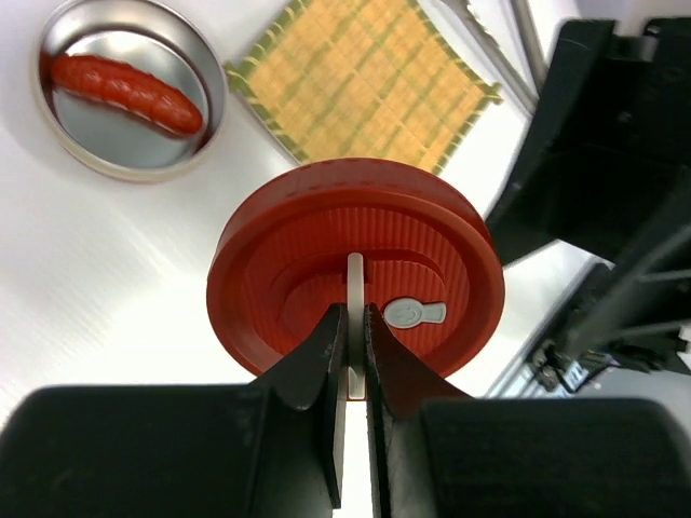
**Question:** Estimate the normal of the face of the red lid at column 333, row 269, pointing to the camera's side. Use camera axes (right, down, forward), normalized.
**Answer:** x=0.04, y=0.53, z=-0.85

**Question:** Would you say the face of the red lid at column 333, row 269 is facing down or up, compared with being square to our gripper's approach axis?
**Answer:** Up

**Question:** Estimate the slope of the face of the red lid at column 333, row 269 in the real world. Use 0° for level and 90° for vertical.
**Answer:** 37 deg

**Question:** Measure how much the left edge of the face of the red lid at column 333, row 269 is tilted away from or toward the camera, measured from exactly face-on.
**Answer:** 1 deg toward

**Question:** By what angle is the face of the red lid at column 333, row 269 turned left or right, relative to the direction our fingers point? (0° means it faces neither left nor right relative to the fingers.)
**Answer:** 4 deg right

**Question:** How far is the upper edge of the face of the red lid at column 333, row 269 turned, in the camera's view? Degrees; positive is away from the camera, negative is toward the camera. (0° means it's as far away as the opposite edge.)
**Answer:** -33

